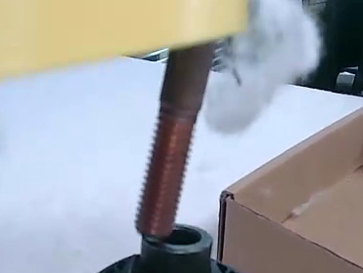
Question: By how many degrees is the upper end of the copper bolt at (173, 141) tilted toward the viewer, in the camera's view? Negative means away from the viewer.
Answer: 5

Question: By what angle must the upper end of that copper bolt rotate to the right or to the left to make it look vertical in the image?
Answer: Turn it 12° to the left.

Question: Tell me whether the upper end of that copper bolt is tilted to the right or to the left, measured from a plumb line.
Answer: To the right.

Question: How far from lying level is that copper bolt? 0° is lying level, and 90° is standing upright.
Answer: 66°.

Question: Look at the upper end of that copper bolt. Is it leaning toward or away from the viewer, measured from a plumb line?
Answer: Away from the viewer.

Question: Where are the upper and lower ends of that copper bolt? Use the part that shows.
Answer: (194, 39) and (154, 237)

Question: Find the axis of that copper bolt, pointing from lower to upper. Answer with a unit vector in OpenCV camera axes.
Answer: x=0.21, y=-0.98, z=-0.08

